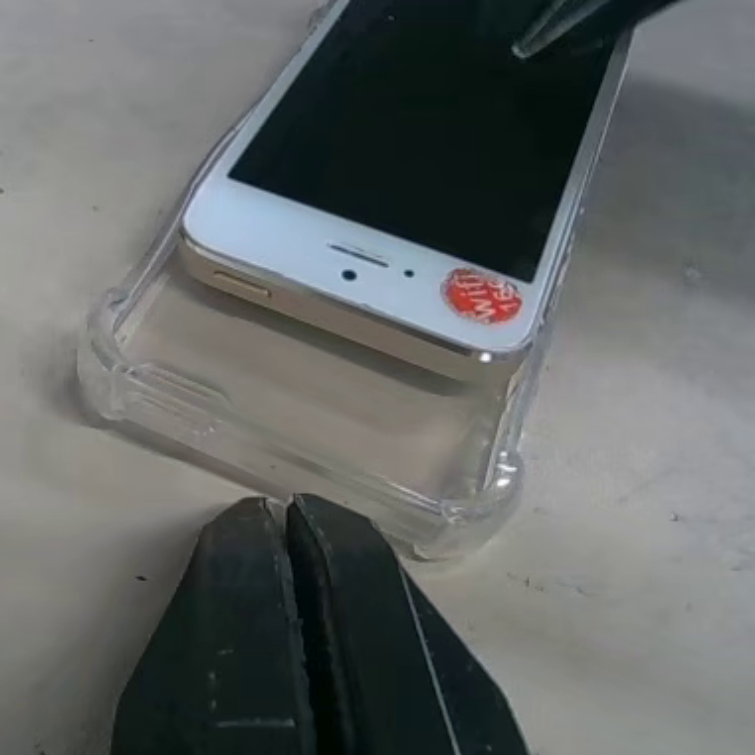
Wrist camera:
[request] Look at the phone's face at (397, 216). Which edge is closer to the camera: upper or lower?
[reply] The lower edge.
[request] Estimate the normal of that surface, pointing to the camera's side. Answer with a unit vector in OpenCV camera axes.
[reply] x=0.22, y=-0.61, z=-0.76
